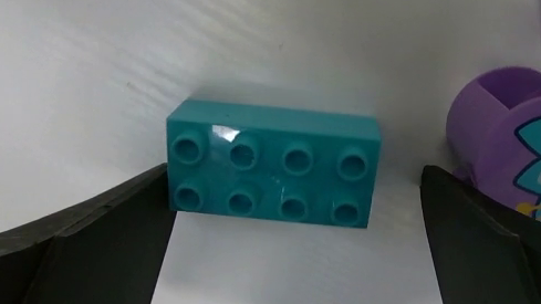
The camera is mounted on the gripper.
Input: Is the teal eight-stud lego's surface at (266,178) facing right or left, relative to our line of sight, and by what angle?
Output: left by 8 degrees
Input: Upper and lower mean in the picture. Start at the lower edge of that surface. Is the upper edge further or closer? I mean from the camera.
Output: closer
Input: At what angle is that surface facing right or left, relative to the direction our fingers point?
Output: left by 1 degree
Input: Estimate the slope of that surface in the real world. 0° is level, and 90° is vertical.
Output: 3 degrees
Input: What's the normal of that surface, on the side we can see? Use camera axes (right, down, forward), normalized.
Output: x=-0.11, y=0.37, z=-0.92
